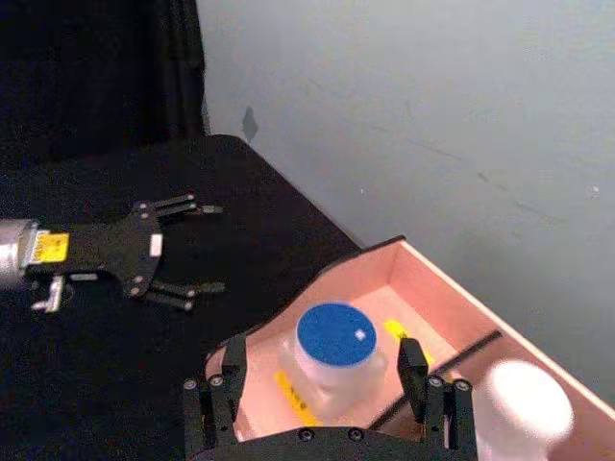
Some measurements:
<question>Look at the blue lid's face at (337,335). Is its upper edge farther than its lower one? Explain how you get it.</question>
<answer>Normal (right, down, forward): [0.05, -0.80, -0.60]
Result: yes</answer>
